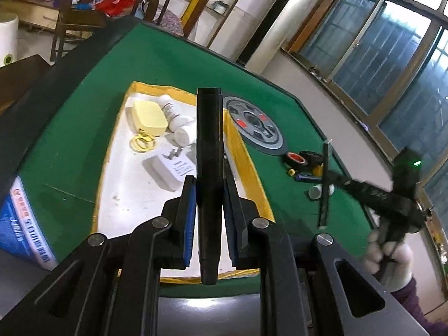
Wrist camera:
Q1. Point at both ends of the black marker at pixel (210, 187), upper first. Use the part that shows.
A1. (210, 87) and (209, 285)

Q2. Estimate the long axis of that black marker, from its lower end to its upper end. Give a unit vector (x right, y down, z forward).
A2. (0.00, -1.00, -0.03)

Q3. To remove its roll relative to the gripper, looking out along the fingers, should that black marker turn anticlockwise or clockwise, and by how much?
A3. 0°

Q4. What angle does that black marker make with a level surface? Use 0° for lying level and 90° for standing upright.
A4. 38°

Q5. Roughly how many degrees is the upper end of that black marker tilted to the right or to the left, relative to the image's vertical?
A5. 0°

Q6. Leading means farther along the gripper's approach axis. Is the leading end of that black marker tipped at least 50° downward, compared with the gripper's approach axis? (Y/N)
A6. N

